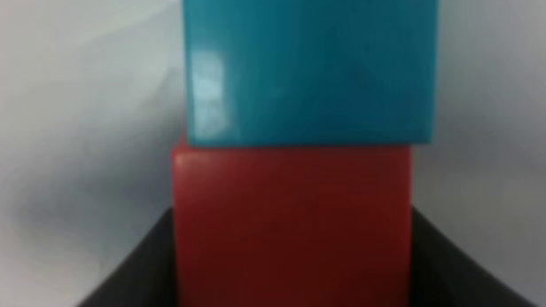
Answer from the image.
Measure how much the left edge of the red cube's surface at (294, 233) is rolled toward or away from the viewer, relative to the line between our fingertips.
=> 1 degree toward the viewer
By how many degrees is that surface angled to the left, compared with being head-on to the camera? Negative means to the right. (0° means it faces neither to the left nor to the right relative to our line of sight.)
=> -5
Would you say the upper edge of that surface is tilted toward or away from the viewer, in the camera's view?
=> toward the viewer
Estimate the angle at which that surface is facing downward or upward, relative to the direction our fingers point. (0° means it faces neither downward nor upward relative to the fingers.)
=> 13 degrees upward
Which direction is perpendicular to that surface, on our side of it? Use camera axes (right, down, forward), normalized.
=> [0.04, 0.26, -0.96]
